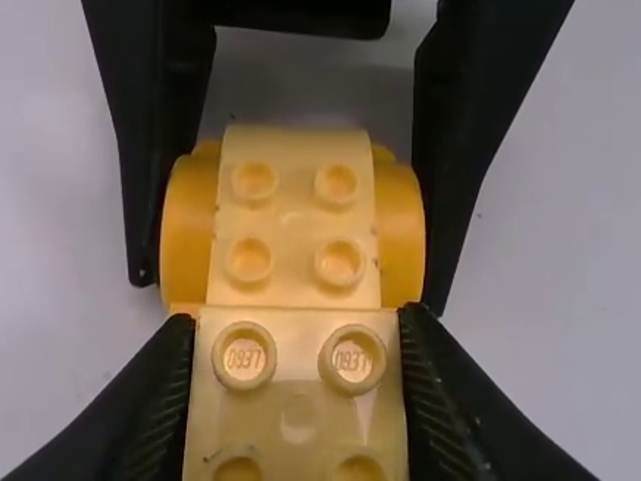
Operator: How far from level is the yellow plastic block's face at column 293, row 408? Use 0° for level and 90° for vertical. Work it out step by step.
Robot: Normal (right, down, forward): (0.11, -0.35, -0.93)
Up: (0.10, -0.39, -0.91)
Result: 3 degrees.
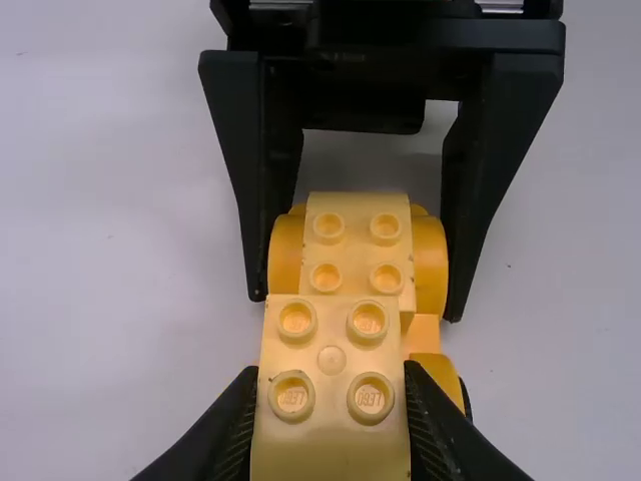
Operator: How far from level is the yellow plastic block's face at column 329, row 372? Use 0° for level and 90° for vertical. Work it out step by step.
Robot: Normal (right, down, forward): (-0.06, -0.50, -0.86)
Up: (-0.06, -0.50, -0.87)
Result: 0 degrees.
